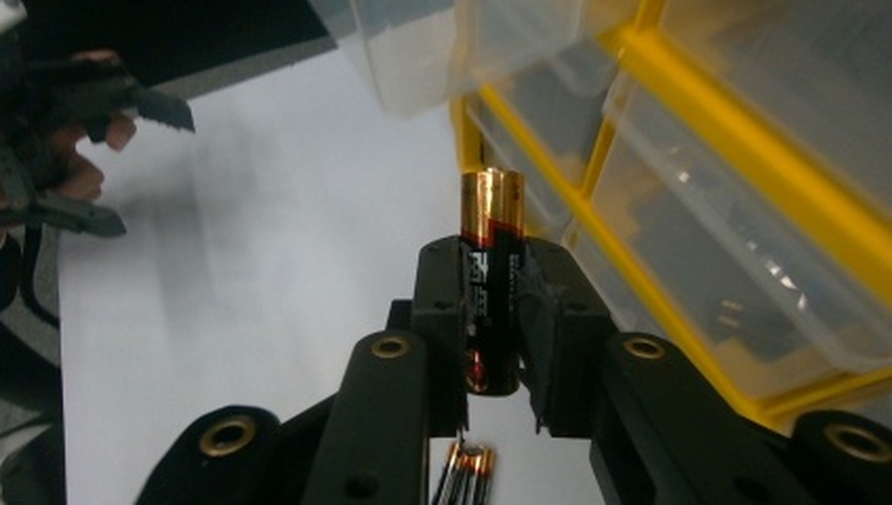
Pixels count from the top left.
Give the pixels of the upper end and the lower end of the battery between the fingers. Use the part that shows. (491, 169) and (493, 394)
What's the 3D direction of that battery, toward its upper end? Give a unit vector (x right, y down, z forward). (-0.02, -0.99, -0.13)
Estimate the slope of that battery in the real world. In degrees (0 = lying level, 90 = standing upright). 37 degrees.
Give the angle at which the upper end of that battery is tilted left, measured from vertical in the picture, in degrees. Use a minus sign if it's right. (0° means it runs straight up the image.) 0
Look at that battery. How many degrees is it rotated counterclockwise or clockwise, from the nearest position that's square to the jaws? Counterclockwise by 2 degrees.
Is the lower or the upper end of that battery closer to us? Upper.
